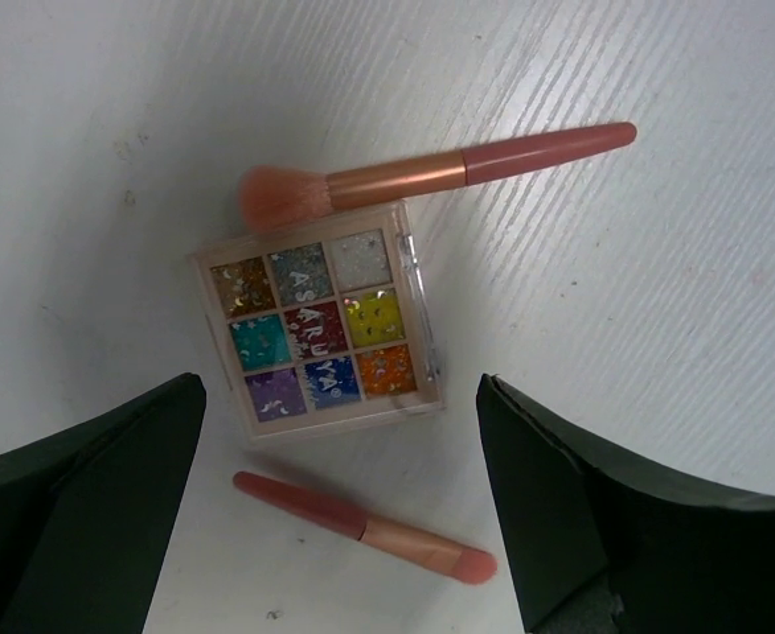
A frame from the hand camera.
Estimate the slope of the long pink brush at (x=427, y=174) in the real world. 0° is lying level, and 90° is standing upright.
2°
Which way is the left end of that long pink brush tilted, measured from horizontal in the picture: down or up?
down
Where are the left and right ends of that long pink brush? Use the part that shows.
(x=242, y=211) and (x=635, y=133)
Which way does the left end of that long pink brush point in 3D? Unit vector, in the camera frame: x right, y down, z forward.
[-0.98, 0.18, 0.02]
